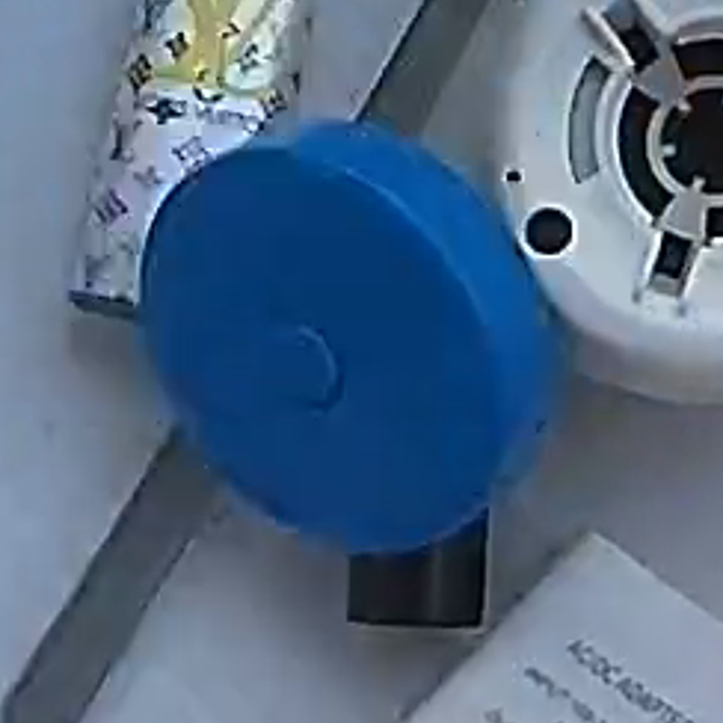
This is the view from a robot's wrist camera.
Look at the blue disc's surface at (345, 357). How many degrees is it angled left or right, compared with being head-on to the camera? left by 28 degrees
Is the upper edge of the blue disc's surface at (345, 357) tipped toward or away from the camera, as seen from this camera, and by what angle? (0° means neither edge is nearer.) toward by 30 degrees
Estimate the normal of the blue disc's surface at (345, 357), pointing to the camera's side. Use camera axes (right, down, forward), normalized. [-0.41, 0.46, -0.79]
